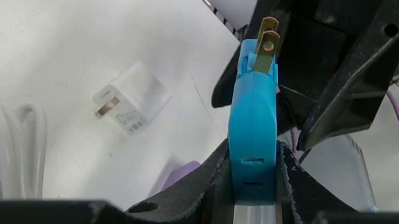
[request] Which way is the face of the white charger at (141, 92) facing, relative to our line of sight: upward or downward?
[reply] up
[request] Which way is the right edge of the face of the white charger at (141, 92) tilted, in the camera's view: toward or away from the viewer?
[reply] away
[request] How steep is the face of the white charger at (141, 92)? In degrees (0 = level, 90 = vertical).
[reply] 1 degree
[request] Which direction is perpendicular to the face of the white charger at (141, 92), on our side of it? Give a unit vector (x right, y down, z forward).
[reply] [0.68, -0.46, -0.57]
